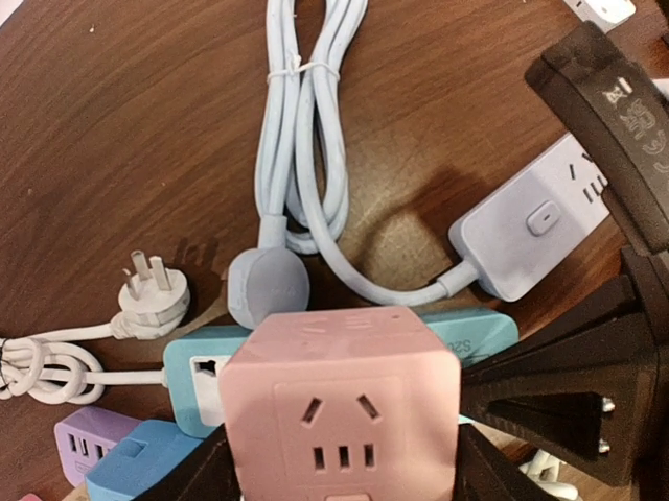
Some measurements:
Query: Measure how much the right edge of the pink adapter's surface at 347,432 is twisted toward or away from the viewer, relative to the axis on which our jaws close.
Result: away from the viewer by 1°
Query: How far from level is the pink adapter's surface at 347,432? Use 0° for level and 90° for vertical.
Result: 2°
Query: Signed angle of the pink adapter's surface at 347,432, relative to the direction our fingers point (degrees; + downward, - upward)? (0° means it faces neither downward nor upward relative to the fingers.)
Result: -22
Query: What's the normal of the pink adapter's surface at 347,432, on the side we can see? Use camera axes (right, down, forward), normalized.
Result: (-0.02, 0.00, -1.00)
